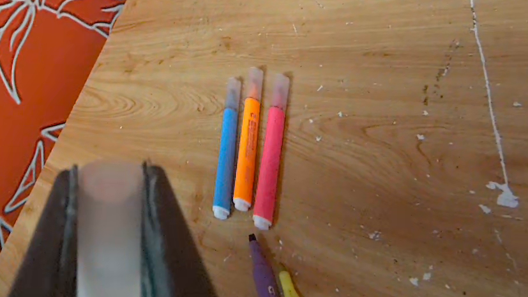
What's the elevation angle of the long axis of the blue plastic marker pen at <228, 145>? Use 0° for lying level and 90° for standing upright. 1 deg
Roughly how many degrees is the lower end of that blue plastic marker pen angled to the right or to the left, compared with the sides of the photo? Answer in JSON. {"direction": "left", "degrees": 6}
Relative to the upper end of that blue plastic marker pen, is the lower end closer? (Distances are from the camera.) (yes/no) yes
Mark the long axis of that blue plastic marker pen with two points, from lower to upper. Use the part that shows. <220, 219> and <235, 77>
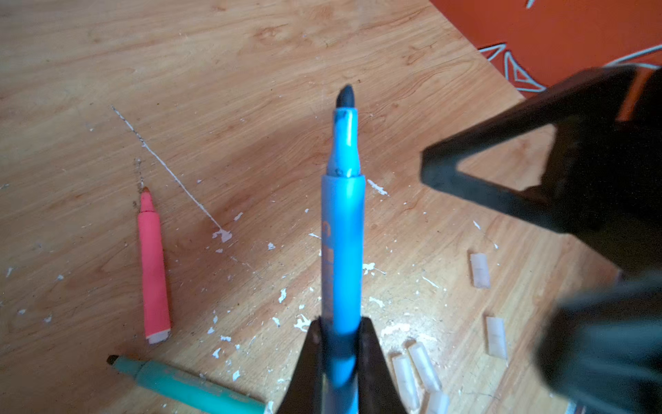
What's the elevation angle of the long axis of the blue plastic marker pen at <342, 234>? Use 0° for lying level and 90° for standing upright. 31 deg
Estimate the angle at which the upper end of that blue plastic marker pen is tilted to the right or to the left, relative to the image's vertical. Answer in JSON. {"direction": "right", "degrees": 1}
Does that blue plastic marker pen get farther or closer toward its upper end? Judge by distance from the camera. closer
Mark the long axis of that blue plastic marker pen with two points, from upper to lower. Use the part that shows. <345, 85> and <338, 413>
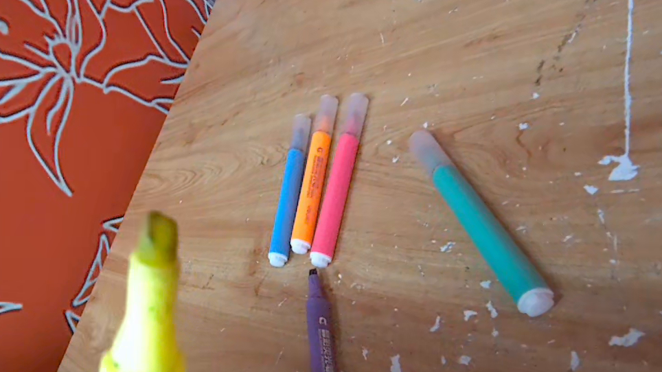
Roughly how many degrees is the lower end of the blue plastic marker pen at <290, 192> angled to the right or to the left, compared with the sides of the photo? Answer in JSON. {"direction": "left", "degrees": 11}
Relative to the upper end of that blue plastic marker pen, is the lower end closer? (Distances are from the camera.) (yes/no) yes
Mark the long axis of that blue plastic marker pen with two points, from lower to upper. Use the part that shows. <275, 266> and <305, 114>
